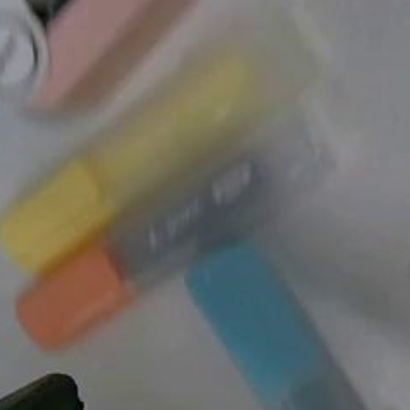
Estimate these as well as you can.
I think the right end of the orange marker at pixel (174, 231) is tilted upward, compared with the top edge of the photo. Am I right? yes
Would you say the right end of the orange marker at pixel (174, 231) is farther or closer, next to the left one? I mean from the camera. closer
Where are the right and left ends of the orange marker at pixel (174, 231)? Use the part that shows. (318, 137) and (25, 330)
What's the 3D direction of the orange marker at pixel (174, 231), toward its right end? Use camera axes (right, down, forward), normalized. x=0.79, y=-0.53, z=-0.31
